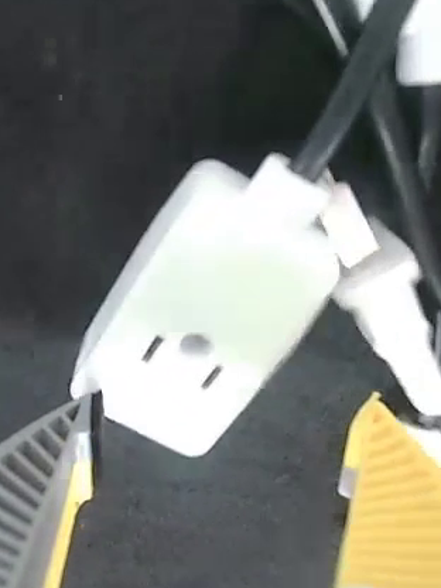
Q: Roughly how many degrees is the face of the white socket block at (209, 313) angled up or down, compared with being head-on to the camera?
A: down by 25 deg
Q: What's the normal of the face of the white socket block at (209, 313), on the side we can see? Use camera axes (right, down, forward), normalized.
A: (0.08, 0.40, -0.92)
